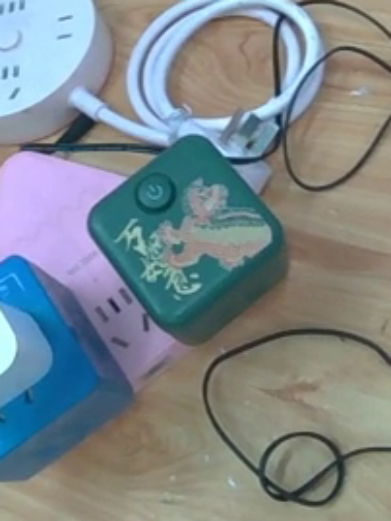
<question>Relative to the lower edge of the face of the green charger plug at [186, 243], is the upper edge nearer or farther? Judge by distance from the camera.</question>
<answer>farther</answer>
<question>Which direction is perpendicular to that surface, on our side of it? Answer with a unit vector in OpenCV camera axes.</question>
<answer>x=-0.15, y=-0.22, z=-0.96</answer>
